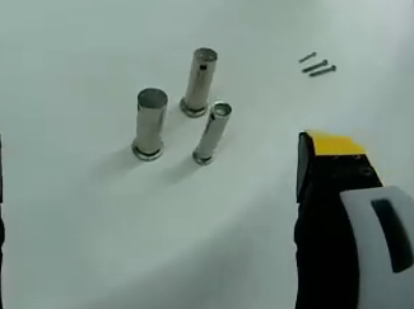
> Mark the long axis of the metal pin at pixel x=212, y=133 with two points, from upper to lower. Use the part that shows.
x=224, y=102 and x=199, y=164
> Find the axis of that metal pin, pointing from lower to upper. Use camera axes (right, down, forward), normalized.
(0.21, -0.50, -0.84)
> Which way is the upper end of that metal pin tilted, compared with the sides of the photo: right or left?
right
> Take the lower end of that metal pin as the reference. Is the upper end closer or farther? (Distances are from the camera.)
closer
